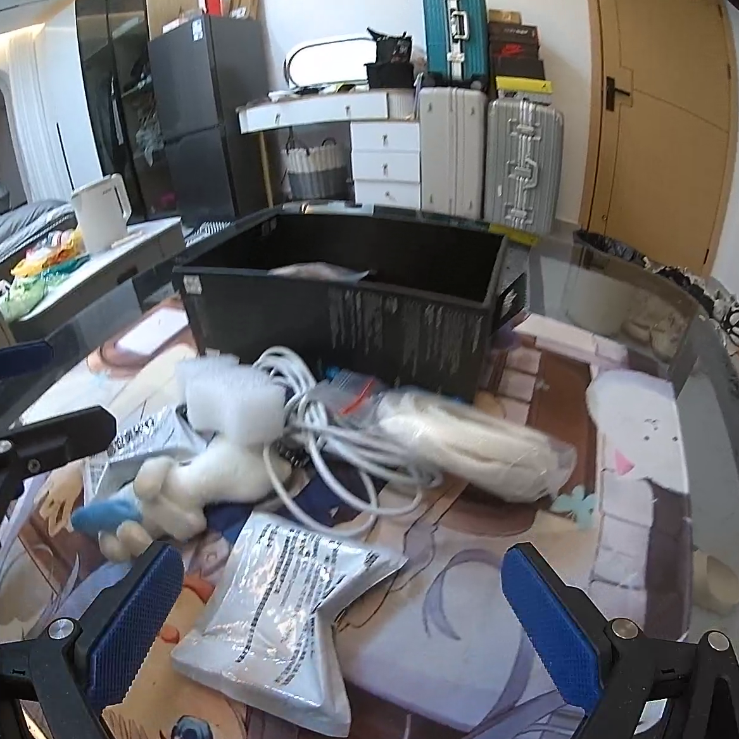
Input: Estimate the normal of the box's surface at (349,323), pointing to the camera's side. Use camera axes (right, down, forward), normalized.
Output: (-0.37, 0.55, -0.75)
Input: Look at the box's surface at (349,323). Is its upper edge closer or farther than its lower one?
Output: closer
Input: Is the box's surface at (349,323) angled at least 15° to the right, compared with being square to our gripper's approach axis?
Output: no
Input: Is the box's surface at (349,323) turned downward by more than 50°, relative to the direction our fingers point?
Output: no
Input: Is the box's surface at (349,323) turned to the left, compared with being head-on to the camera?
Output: yes
